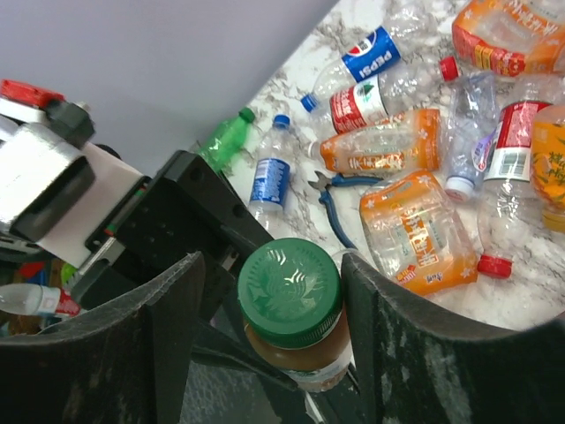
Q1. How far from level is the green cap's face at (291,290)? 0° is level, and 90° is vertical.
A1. 24°

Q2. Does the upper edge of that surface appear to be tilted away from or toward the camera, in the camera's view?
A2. away

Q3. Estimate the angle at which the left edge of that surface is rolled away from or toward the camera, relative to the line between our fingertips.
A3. 9° away

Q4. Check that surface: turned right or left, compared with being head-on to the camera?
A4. left

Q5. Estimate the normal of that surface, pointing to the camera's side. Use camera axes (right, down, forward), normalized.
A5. [-0.19, -0.50, -0.84]

